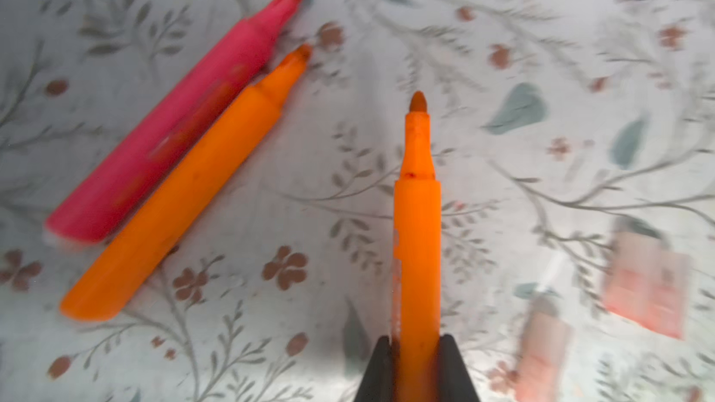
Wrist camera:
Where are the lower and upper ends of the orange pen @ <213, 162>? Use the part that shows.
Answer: <81, 321> and <309, 45>
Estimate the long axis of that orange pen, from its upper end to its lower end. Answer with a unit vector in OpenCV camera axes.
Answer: [-0.61, 0.79, 0.02]
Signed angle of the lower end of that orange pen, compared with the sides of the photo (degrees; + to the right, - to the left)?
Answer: -39
